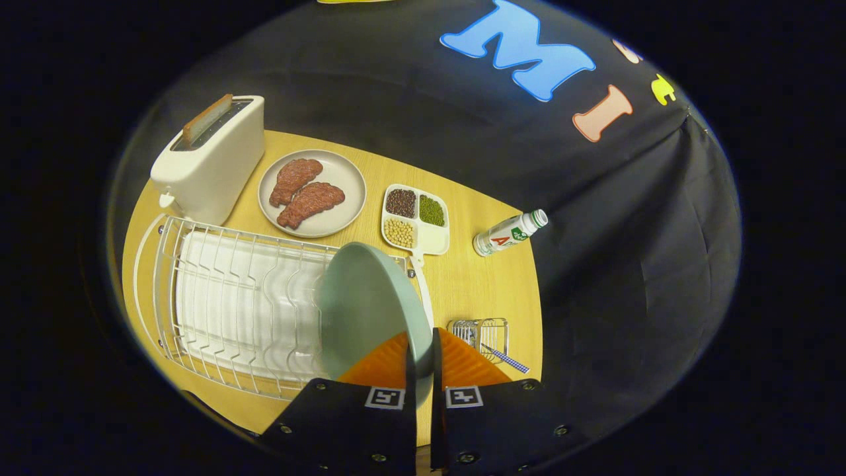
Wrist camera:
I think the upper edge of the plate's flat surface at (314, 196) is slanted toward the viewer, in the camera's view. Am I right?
No.
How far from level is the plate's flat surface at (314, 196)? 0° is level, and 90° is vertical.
0 degrees.
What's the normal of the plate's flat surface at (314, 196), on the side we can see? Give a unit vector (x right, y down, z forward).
(0.50, -0.39, -0.77)
